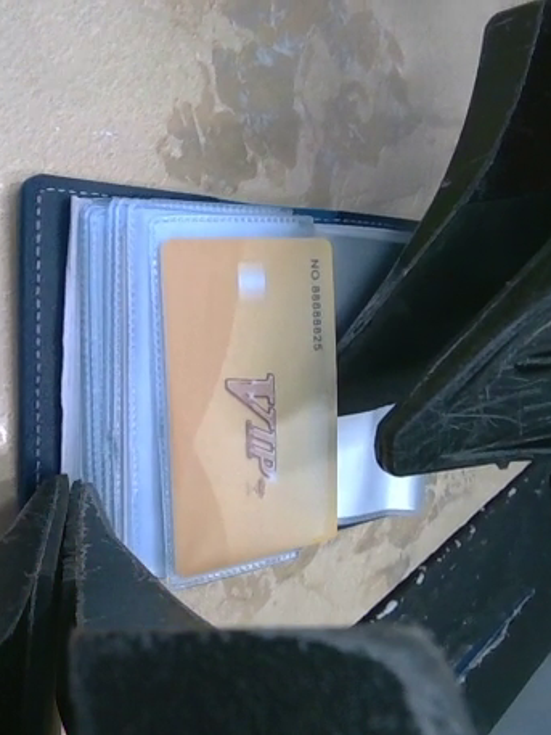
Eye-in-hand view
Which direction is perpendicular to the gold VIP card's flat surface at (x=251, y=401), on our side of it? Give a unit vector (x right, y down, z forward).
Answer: x=0.65, y=0.02, z=-0.76
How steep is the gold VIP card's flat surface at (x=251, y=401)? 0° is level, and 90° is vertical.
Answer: 10°
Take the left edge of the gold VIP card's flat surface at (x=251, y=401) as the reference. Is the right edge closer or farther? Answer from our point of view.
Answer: farther
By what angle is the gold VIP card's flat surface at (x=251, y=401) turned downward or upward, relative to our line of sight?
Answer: down by 5°
